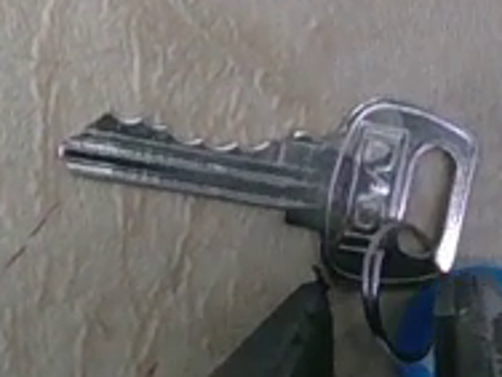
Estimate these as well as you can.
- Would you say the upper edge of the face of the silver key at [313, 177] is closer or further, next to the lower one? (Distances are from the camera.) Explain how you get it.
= Normal (right, down, forward): x=0.23, y=0.17, z=-0.96
Result: closer
